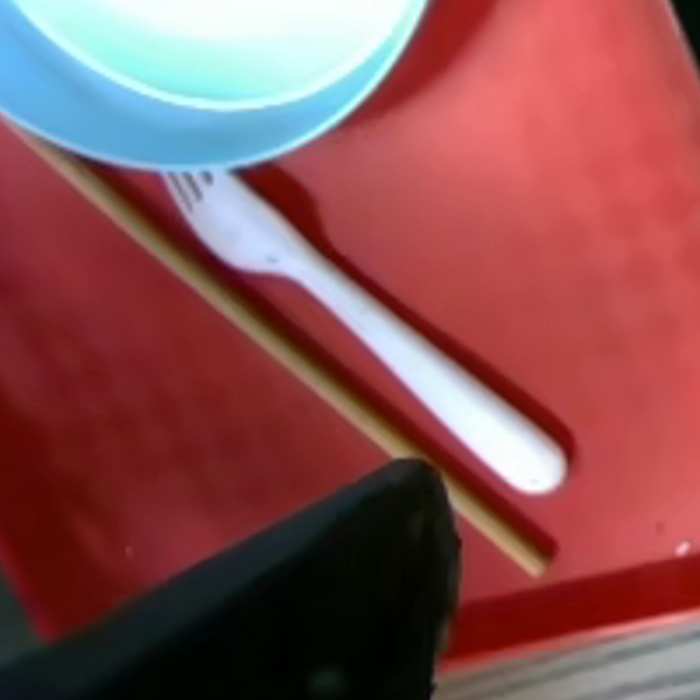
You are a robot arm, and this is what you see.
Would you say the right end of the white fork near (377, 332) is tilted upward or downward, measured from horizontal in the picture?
downward
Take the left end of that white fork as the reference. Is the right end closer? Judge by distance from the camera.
yes
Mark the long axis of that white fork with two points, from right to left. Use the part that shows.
(562, 480) and (175, 169)
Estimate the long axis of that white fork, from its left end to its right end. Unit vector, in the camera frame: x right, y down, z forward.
[0.73, 0.66, -0.18]
